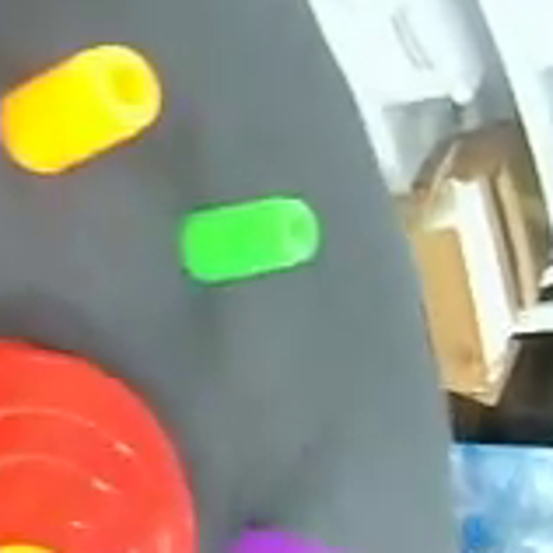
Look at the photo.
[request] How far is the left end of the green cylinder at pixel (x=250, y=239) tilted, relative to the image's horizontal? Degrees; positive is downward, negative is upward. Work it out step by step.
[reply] Ends: left (x=181, y=251); right (x=318, y=226)
Result: 10
